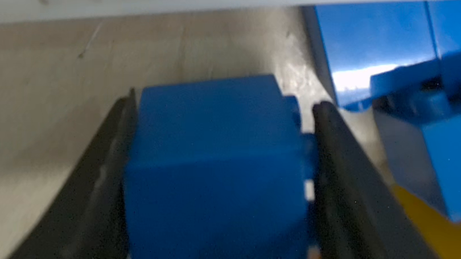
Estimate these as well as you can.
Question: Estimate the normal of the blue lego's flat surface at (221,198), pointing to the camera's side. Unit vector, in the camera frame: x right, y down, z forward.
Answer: x=0.04, y=0.45, z=-0.89

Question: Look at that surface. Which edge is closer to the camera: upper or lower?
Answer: The upper edge.

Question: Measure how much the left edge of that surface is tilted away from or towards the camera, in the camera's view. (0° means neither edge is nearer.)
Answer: 1 deg towards the camera.

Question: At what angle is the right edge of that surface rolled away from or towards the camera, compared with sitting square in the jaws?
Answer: 2 deg away from the camera.

